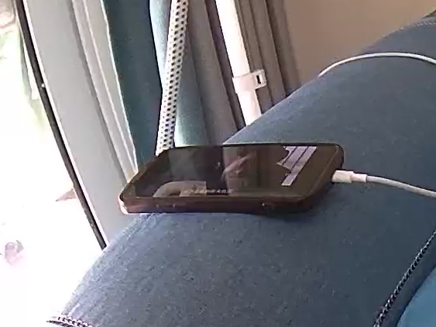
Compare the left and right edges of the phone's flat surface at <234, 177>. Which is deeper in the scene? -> The left edge
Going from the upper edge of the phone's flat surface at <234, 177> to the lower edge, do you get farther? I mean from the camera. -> No
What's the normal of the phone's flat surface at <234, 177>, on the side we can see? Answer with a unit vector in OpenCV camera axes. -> [-0.23, -0.87, -0.44]
